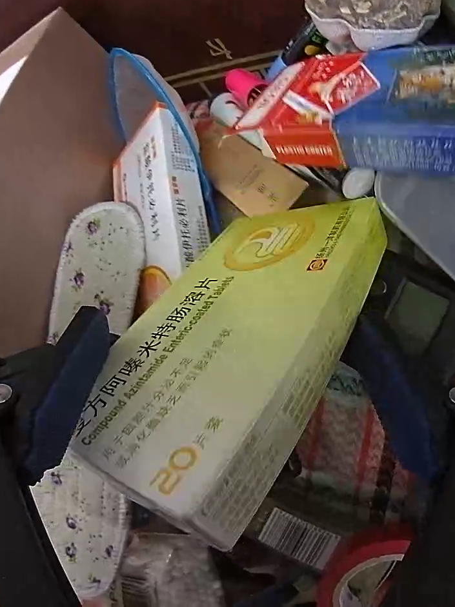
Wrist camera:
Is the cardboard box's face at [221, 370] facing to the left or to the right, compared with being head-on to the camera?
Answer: To the left
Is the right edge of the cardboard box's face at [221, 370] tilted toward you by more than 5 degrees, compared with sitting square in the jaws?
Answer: Yes
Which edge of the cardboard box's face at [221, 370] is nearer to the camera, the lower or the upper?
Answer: The lower edge
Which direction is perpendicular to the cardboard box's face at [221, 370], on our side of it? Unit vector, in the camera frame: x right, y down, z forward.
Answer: (-0.35, -0.73, -0.58)
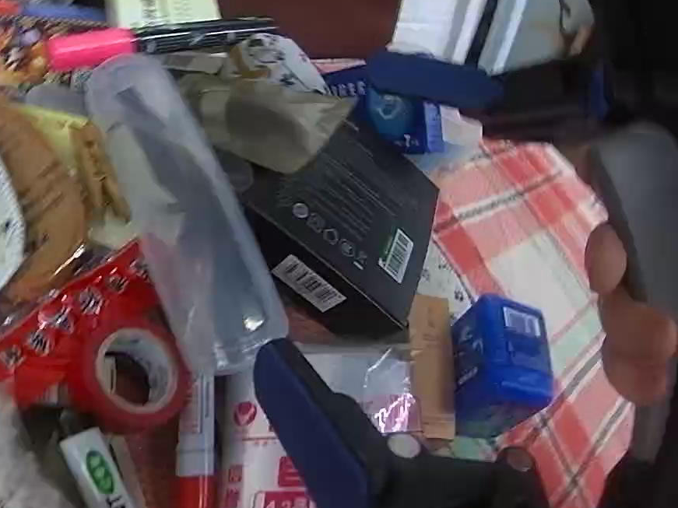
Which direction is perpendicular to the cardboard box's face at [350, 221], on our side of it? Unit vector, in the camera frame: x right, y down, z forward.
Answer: (0.57, -0.40, -0.72)
